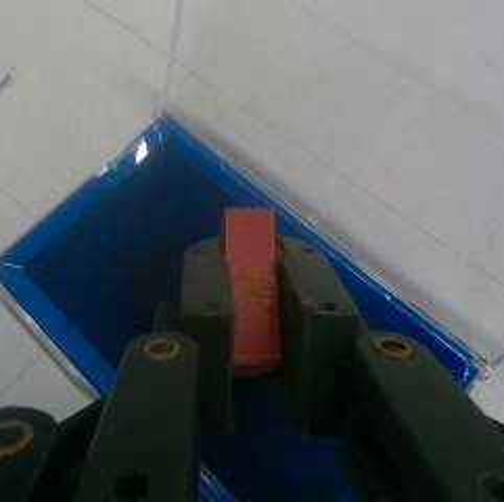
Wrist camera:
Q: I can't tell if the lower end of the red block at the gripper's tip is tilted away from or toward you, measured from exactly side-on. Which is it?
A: Toward
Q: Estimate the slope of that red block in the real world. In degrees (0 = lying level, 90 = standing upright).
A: 3°
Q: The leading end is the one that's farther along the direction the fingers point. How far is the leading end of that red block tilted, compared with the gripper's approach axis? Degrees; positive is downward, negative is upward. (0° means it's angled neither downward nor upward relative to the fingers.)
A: -48
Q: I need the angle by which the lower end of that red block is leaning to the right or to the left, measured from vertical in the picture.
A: Right by 4°
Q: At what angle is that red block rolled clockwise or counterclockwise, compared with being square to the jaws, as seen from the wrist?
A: CCW by 2°
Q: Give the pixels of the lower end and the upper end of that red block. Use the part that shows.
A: column 260, row 375 and column 249, row 207
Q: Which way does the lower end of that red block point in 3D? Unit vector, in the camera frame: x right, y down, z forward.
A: x=0.06, y=0.91, z=-0.41
